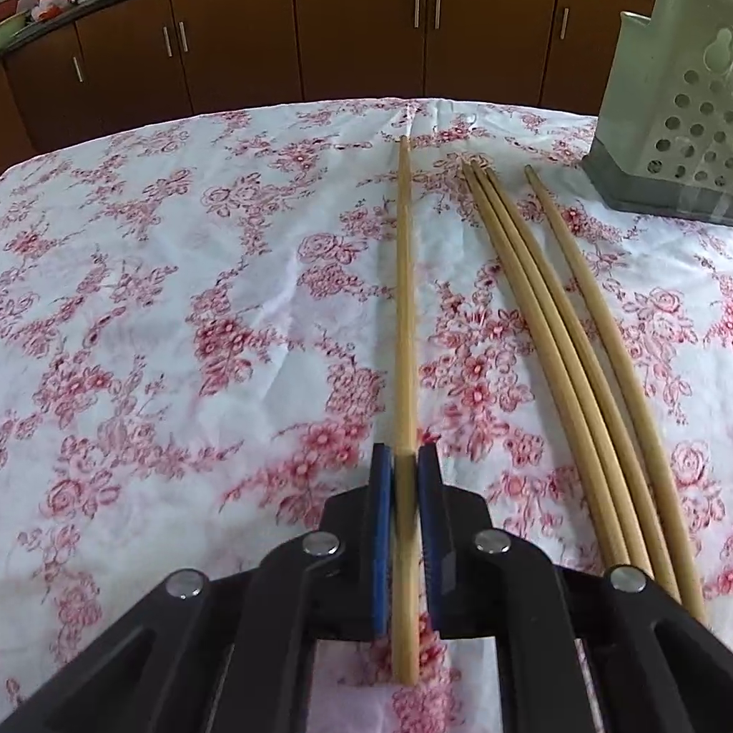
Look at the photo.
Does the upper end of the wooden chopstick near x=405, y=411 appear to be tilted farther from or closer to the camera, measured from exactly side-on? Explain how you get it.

Ends: upper x=403, y=136; lower x=406, y=684
Axis, lower to upper (right, down, forward): [0.05, -0.82, 0.57]
Result: farther from the camera

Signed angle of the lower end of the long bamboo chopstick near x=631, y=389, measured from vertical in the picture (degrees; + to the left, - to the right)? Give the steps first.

Ends: lower x=694, y=625; upper x=526, y=166
Result: -20

